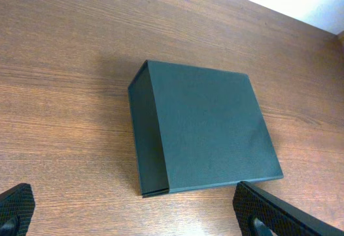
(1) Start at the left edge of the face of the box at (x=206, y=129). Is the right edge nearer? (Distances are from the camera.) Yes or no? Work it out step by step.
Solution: Normal (right, down, forward): (0.51, -0.37, -0.78)
Result: no
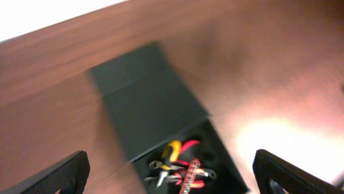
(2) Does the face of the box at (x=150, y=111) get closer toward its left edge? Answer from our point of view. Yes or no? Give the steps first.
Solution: Normal (right, down, forward): (-0.09, -0.55, -0.83)
Result: no
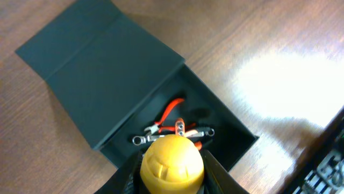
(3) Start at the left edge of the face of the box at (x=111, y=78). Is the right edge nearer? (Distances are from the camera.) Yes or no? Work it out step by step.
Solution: Normal (right, down, forward): (-0.21, -0.36, -0.91)
Result: yes
